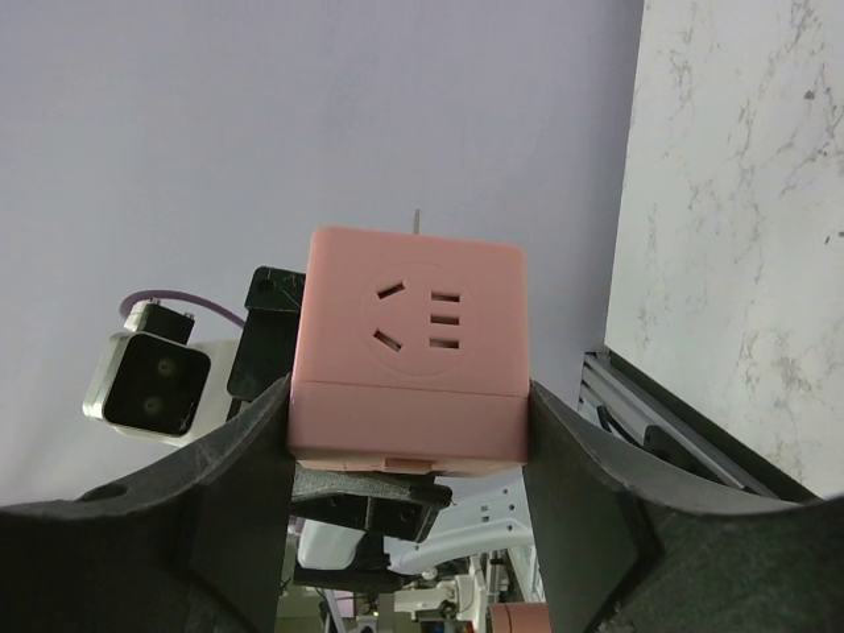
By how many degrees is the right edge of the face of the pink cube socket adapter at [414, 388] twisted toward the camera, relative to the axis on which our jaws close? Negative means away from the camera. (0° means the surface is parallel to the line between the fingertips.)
-4
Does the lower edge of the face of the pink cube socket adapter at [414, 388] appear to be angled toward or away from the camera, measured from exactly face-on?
Toward.
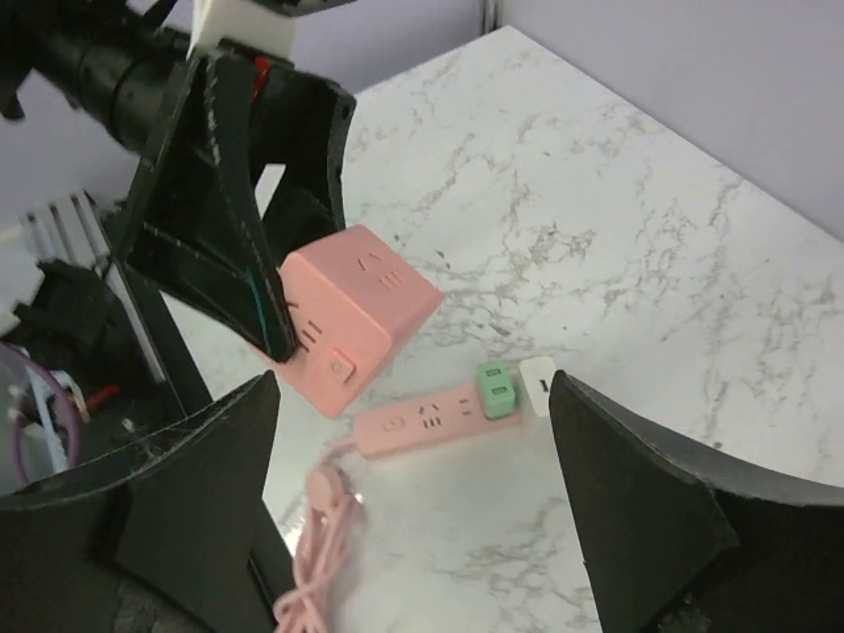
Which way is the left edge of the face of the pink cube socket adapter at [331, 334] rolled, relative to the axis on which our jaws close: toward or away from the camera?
Away.
